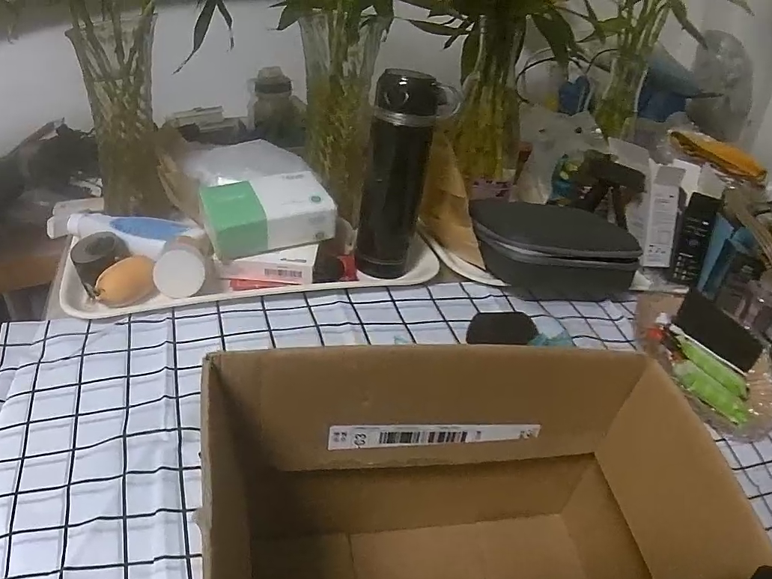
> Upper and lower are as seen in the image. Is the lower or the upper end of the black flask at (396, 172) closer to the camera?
the upper end
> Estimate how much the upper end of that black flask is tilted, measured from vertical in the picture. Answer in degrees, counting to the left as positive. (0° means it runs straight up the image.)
-10
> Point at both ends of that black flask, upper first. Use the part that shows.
(413, 70) and (377, 276)
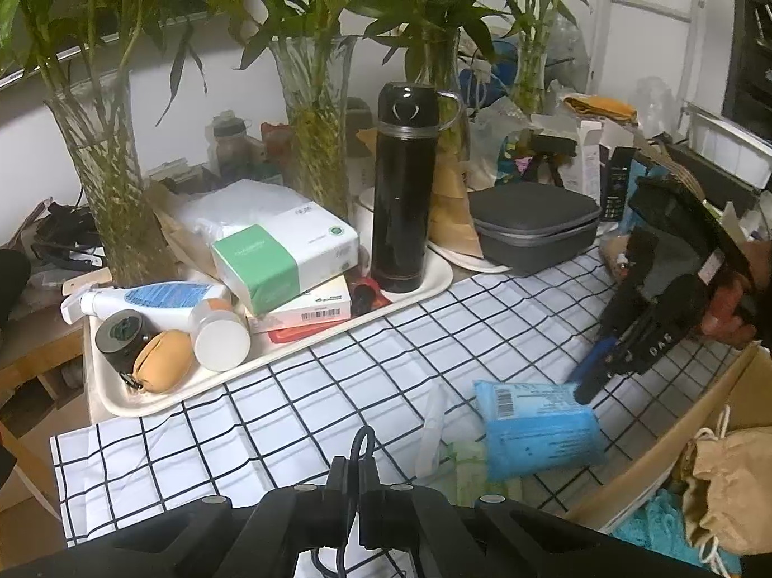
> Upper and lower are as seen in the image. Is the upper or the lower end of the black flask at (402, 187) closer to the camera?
the upper end
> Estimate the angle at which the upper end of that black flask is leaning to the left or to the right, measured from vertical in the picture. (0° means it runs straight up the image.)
5° to the right
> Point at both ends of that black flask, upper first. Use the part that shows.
(411, 83) and (392, 292)
